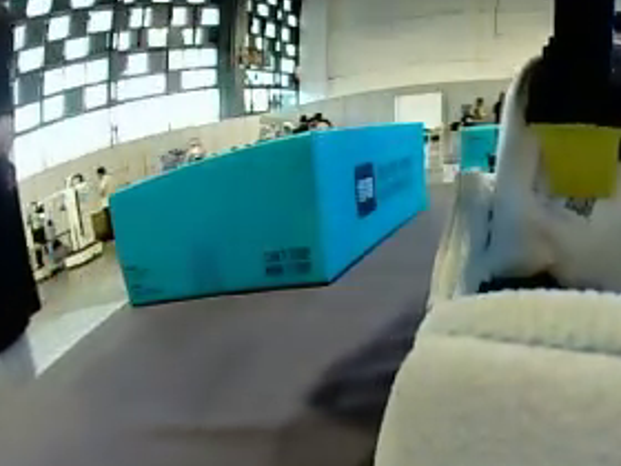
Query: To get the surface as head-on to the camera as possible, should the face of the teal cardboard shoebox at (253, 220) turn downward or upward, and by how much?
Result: turn it upward by 17°
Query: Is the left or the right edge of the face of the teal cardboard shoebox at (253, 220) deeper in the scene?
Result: the left edge
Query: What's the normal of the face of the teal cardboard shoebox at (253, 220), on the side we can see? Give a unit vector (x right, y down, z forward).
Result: [-0.44, 0.27, -0.86]
